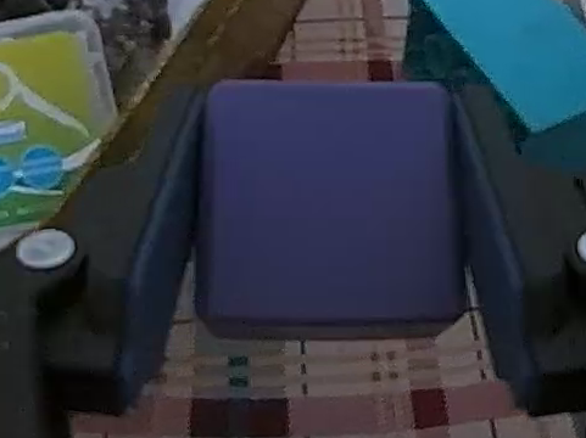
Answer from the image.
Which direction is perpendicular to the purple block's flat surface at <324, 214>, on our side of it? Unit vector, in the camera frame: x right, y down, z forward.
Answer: [0.00, -0.21, -0.98]
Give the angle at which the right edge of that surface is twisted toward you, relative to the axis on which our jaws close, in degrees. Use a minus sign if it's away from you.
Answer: -2
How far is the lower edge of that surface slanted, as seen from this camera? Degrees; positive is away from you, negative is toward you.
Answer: -12
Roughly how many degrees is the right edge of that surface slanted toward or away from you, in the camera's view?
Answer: away by 3 degrees
